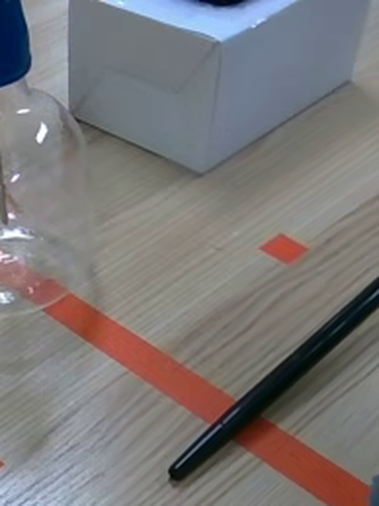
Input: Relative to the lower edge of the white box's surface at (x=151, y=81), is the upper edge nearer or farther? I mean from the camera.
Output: Nearer.
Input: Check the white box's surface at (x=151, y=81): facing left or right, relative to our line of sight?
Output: Left.
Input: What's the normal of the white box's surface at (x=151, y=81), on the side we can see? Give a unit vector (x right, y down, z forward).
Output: x=-0.63, y=0.42, z=-0.65
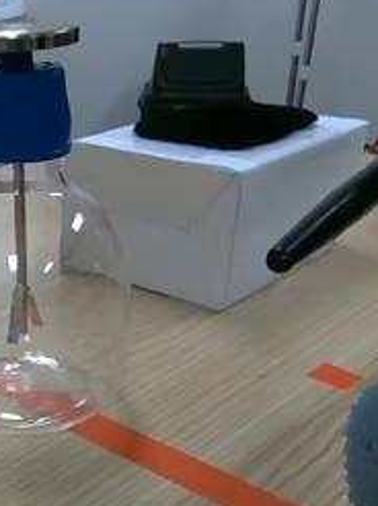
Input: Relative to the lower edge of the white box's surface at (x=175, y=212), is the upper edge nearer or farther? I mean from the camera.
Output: Nearer.
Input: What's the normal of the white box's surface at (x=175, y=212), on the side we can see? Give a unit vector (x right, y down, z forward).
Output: x=-0.53, y=0.24, z=-0.81
